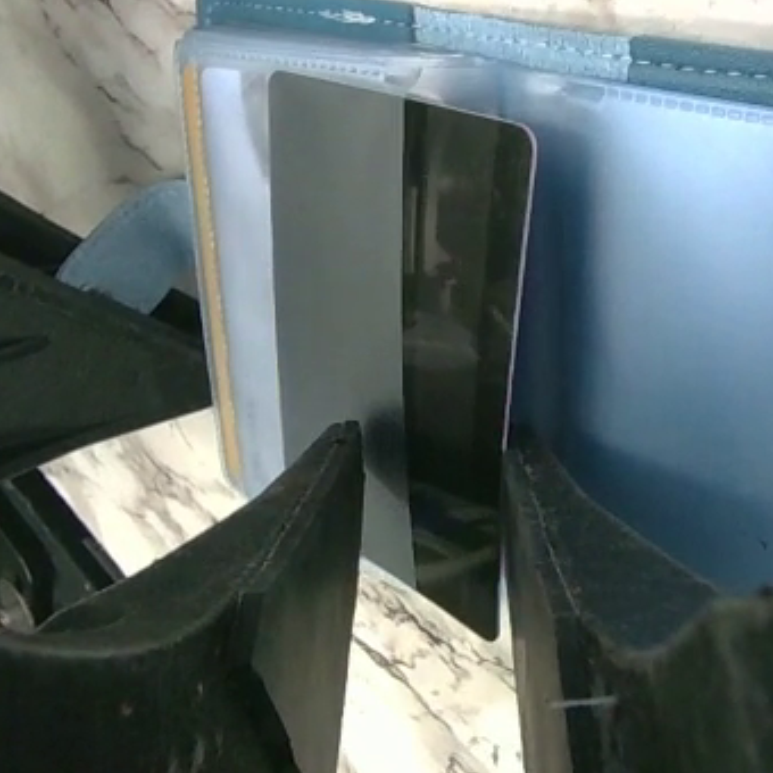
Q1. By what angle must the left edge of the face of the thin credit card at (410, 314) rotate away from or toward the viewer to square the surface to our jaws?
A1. Turn it 42 degrees toward the viewer

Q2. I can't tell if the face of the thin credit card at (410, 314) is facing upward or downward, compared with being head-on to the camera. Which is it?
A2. Downward

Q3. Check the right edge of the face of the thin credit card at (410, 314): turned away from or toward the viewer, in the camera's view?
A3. Toward the viewer

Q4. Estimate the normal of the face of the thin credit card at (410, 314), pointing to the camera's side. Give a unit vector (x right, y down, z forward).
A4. [-0.72, 0.32, -0.61]

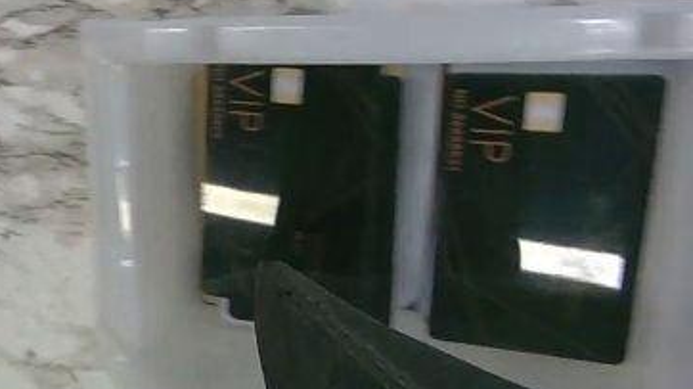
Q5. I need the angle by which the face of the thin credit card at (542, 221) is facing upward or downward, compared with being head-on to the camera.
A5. 17 degrees downward

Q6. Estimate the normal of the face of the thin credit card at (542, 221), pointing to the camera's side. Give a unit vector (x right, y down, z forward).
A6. [-0.11, 0.25, -0.96]

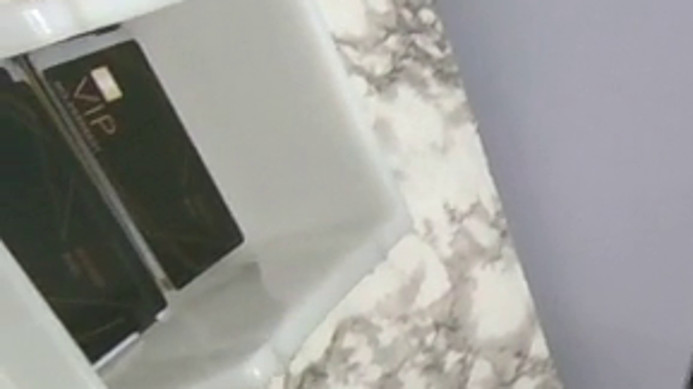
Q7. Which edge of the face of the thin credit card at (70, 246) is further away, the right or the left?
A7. The right edge

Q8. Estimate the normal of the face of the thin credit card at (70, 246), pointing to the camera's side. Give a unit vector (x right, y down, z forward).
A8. [0.84, -0.24, -0.48]

